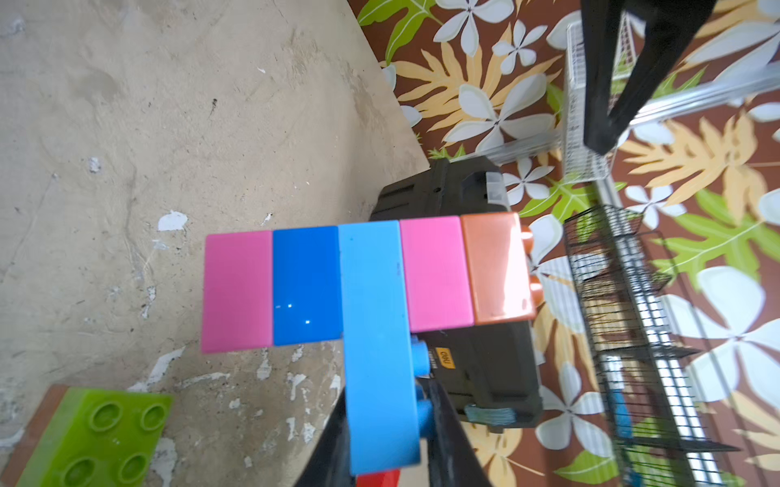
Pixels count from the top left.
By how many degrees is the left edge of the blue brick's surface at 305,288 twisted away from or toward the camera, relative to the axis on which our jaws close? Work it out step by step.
Normal (right, down, forward): (0.05, -0.19, -0.98)
Line between the fingertips: (1.00, 0.01, 0.00)
Result: 3 degrees toward the camera

